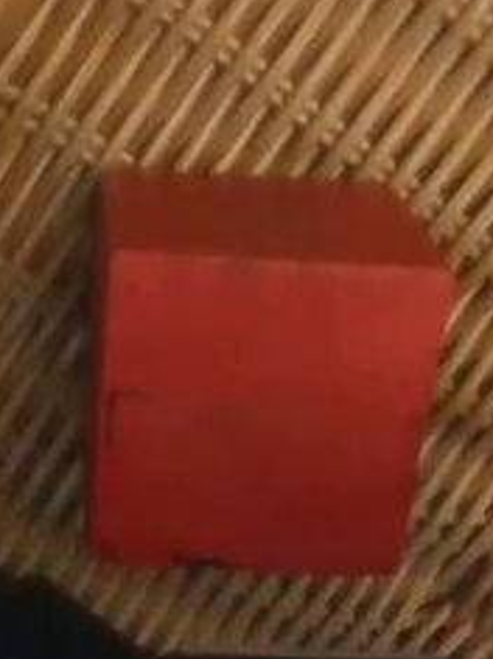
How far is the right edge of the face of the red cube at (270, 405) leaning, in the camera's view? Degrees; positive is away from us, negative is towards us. 6
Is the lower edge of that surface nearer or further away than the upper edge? Further away.
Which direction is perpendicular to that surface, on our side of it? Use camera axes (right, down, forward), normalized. [0.08, 0.39, -0.92]
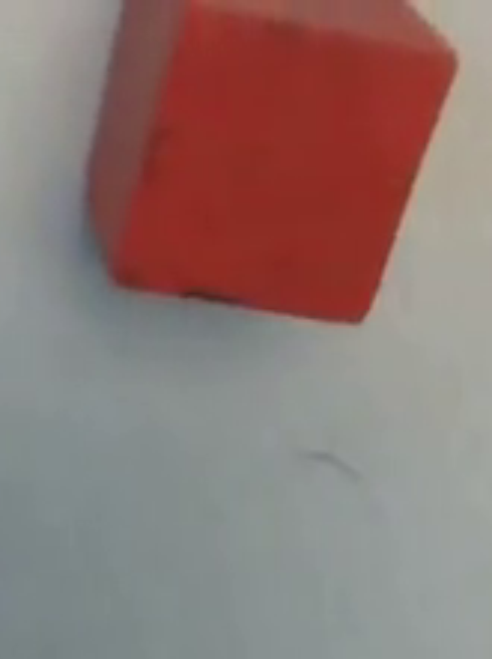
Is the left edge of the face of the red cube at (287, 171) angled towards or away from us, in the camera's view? Towards.
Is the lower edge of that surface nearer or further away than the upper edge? Further away.
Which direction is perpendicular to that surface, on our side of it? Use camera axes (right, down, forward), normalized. [0.18, 0.43, -0.88]
